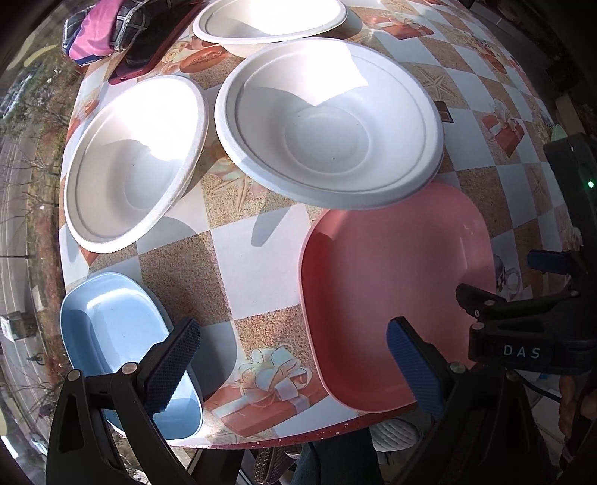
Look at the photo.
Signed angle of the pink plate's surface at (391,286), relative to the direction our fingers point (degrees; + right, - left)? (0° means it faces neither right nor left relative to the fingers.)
-2

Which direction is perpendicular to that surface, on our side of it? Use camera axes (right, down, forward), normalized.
[0.00, -0.07, -1.00]

